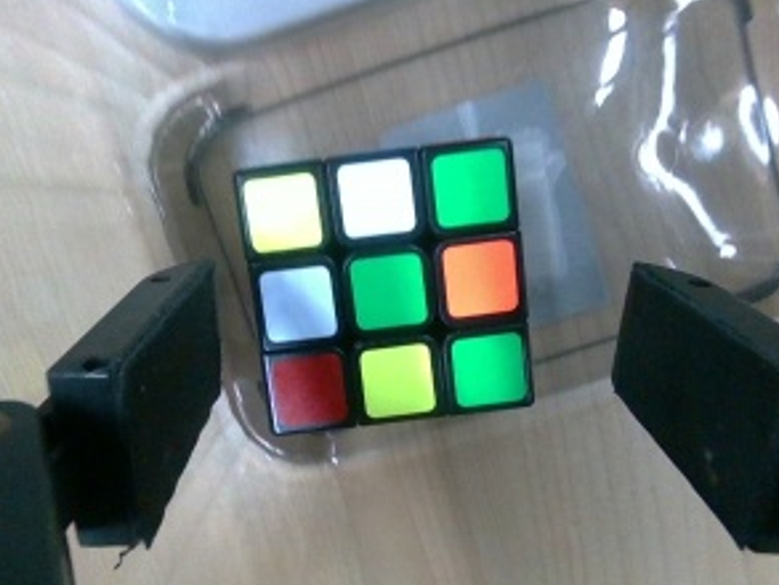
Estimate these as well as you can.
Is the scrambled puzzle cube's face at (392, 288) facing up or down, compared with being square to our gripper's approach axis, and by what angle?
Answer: up by 11 degrees
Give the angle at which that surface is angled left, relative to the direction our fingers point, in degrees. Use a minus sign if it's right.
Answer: 0
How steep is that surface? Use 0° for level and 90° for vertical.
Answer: 2 degrees
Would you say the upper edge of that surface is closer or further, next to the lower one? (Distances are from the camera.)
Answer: closer
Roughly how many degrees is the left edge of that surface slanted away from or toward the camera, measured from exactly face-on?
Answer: toward by 3 degrees
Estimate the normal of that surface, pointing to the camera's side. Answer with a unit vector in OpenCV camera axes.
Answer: [0.05, 0.15, -0.99]
